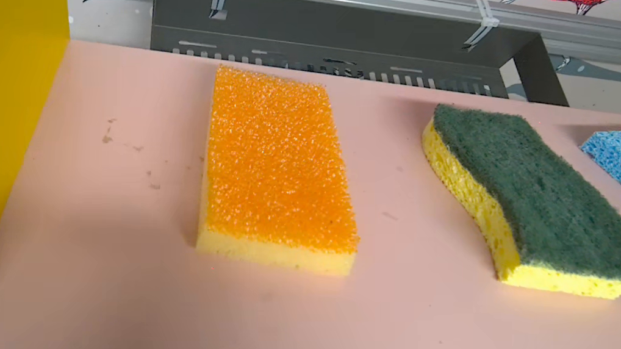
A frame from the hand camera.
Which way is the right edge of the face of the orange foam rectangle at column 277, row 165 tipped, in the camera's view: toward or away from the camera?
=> Away
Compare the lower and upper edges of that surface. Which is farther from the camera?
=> Upper
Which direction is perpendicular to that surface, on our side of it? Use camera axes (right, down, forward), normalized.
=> [0.31, -0.70, -0.64]
